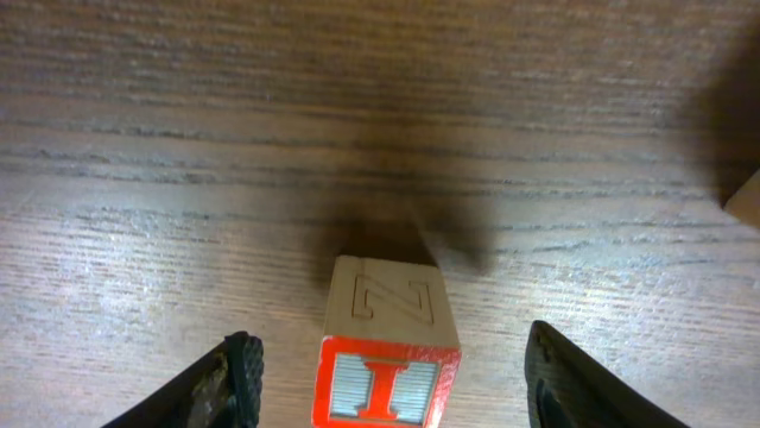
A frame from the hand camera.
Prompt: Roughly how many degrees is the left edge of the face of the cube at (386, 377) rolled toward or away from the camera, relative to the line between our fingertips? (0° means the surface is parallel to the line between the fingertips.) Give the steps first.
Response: Normal (right, down, forward): [0.01, 0.41, -0.91]
Line between the fingertips: [1.00, 0.01, 0.00]
Result: toward by 1 deg

